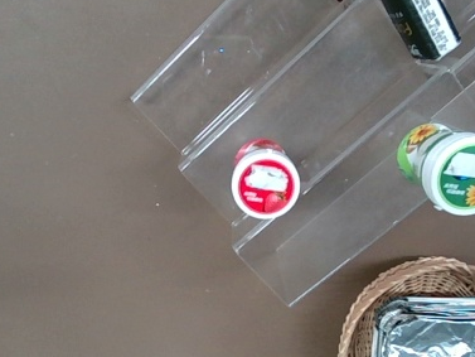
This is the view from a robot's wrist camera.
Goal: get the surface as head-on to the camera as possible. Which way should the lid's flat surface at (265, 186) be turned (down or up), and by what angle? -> turn it up by 15°
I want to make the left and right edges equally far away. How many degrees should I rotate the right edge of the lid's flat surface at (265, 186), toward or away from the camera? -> turn it toward the camera by 5°
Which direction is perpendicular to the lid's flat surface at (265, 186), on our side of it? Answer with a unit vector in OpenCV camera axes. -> [0.03, 0.24, -0.97]
